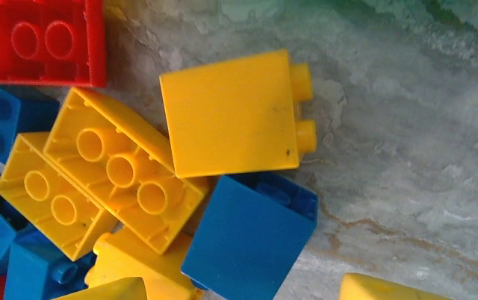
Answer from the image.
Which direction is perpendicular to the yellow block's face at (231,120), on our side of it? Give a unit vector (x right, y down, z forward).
x=-0.25, y=0.14, z=-0.96
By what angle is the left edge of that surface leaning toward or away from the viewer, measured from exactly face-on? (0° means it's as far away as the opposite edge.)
16 deg away
